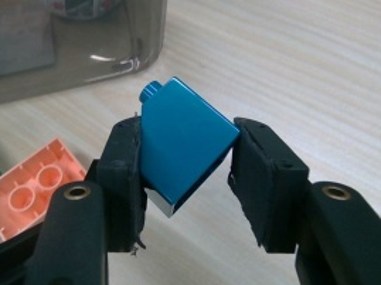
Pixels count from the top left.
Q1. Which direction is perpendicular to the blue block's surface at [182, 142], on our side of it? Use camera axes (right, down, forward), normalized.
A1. [-0.01, -0.27, -0.96]

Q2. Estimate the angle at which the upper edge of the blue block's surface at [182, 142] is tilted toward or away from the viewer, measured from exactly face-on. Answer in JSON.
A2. {"direction": "away", "degrees": 15}

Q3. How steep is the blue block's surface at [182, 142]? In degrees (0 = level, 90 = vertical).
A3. 11°

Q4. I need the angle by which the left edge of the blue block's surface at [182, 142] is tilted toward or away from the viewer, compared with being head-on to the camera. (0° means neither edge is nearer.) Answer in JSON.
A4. {"direction": "away", "degrees": 2}

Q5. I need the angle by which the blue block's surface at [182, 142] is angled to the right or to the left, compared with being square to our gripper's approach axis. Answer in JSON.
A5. {"direction": "left", "degrees": 8}

